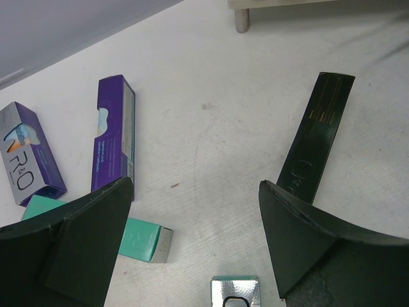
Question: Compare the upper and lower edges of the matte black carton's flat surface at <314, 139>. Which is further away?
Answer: Upper

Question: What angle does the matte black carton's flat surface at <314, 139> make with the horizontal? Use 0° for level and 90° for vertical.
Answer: 2 degrees

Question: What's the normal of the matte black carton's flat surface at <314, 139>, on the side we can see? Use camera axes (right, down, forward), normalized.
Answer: [-0.20, -0.37, -0.90]

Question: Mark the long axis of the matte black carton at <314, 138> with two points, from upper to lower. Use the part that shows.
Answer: <336, 72> and <294, 198>

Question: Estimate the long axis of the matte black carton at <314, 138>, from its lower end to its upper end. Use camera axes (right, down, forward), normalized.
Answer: [0.40, -0.87, 0.27]

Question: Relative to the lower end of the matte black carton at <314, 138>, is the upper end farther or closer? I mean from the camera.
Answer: Farther

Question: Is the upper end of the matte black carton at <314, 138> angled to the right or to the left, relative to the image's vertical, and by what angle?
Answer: 18 degrees right

